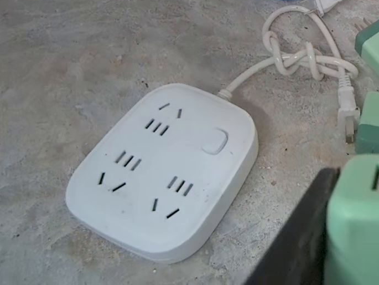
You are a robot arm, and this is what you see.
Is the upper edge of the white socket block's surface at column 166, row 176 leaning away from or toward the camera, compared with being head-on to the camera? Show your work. Normal (right, down, forward): [-0.25, -0.43, -0.87]
Result: Away from the camera.
